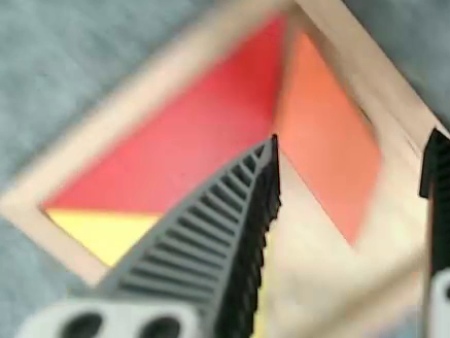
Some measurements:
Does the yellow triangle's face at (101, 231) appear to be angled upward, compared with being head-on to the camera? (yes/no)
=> no
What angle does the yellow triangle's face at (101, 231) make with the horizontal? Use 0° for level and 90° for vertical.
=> 9°
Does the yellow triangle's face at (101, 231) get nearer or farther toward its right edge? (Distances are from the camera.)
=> nearer
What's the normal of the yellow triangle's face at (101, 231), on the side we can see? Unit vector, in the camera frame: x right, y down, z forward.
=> [-0.15, 0.43, -0.89]
